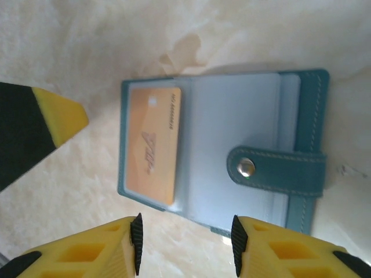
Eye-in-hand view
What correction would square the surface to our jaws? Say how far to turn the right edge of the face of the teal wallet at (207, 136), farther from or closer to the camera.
turn it farther from the camera by 35°
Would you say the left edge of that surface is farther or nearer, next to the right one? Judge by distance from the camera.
farther
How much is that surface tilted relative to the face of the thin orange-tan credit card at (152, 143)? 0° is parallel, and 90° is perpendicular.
2°
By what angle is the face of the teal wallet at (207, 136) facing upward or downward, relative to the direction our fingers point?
upward by 21°
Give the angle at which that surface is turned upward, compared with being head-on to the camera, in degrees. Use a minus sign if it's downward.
-4
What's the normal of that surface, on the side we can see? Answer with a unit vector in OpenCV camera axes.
(-0.57, 0.06, -0.82)
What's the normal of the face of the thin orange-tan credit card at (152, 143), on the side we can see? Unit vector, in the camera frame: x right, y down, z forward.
(-0.60, 0.04, -0.80)
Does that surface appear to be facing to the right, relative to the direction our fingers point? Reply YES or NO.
NO
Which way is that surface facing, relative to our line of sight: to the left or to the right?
to the left
